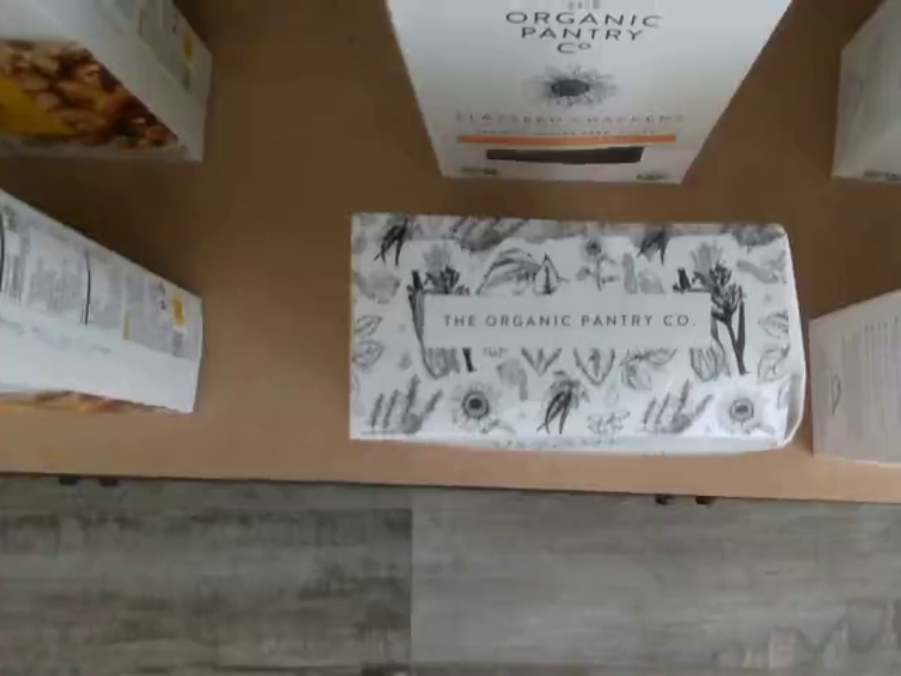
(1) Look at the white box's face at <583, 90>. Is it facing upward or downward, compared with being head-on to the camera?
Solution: down
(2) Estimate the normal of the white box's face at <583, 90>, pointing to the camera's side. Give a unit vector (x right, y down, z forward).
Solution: x=-0.02, y=0.99, z=-0.12
